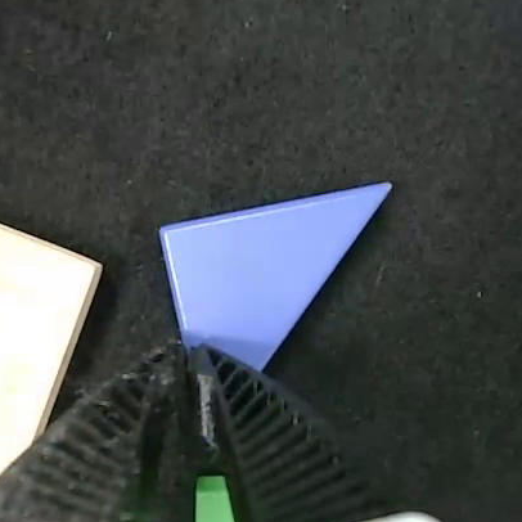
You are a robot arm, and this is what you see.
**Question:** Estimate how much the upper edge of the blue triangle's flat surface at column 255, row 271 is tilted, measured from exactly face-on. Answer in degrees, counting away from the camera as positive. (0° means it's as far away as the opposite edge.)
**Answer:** -5

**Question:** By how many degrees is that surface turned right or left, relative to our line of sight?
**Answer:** Right by 4°

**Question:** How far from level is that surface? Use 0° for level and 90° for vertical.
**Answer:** 1°

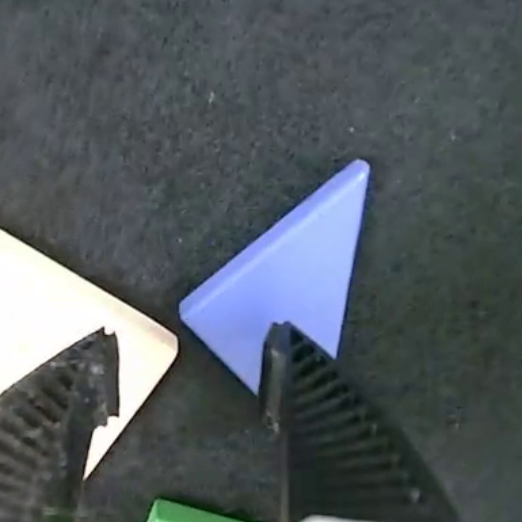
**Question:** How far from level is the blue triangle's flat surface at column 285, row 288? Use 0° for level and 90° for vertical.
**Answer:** 2°

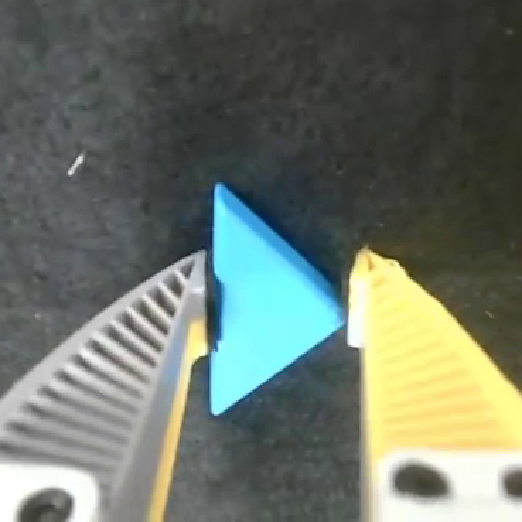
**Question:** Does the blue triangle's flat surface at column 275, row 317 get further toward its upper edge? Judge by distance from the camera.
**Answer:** No

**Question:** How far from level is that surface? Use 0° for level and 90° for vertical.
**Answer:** 4°

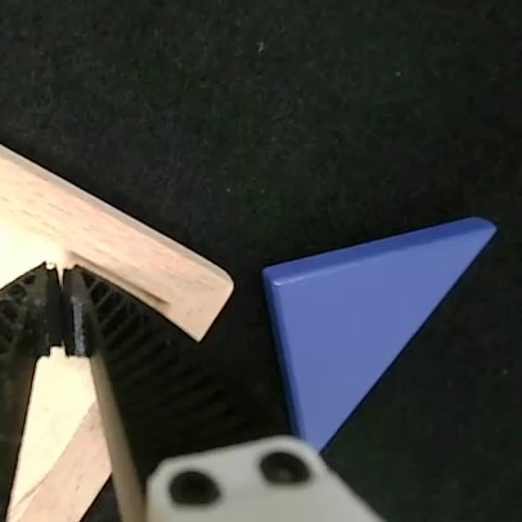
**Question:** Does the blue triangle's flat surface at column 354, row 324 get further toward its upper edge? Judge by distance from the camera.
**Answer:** No

